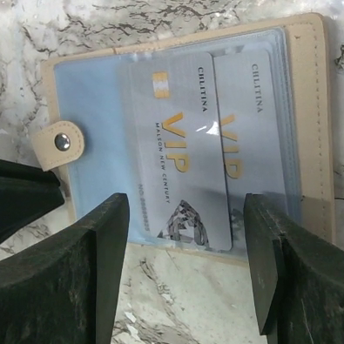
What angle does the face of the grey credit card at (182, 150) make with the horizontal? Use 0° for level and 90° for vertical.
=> 2 degrees
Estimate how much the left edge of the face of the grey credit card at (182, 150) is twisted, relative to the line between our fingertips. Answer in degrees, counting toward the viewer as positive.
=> -32
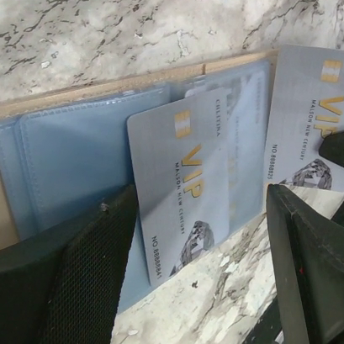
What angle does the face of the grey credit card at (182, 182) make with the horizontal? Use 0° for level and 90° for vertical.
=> 1 degree
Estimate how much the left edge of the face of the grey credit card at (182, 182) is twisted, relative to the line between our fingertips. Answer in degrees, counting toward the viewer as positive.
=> 44
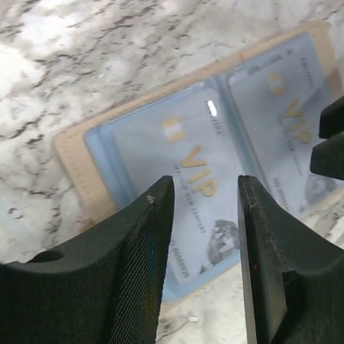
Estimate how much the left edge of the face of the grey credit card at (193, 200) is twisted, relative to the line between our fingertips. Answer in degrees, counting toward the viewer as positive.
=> 27
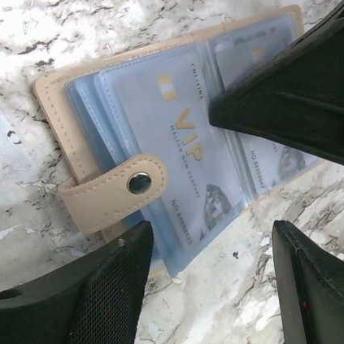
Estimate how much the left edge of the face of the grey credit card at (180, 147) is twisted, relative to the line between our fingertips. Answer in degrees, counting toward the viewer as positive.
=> 41
